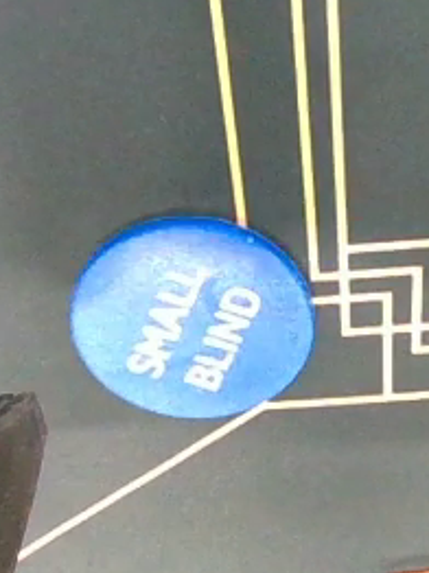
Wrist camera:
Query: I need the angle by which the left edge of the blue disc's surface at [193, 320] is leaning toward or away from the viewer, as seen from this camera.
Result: 4° away.
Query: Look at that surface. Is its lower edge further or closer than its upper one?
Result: Further.
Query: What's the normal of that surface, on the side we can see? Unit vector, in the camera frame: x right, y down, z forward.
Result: (-0.04, 0.55, -0.84)
